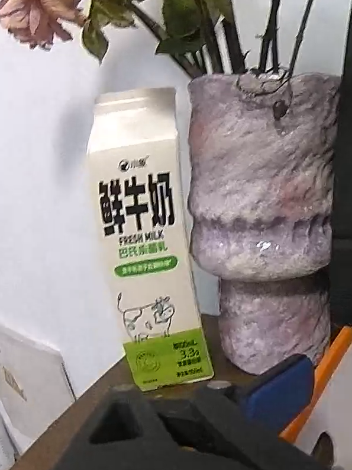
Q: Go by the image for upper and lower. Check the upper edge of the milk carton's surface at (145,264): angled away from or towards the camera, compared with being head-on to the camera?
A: Towards
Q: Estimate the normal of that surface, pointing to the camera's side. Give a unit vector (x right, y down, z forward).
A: [0.01, 0.26, -0.97]
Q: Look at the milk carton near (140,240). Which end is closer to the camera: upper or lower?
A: Upper
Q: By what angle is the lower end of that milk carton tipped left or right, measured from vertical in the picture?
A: Right by 10°
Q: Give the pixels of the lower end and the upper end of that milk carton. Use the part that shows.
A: (177,386) and (127,91)
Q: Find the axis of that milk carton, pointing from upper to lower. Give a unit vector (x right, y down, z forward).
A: [0.16, 0.96, 0.23]
